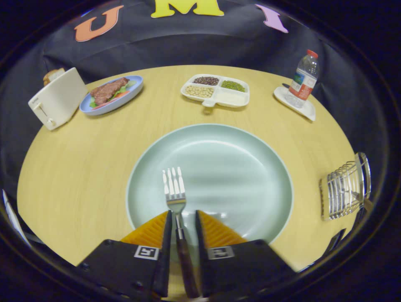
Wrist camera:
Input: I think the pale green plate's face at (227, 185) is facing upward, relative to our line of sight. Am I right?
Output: Yes
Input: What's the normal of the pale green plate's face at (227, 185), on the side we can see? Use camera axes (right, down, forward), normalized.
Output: x=0.03, y=-0.54, z=-0.84
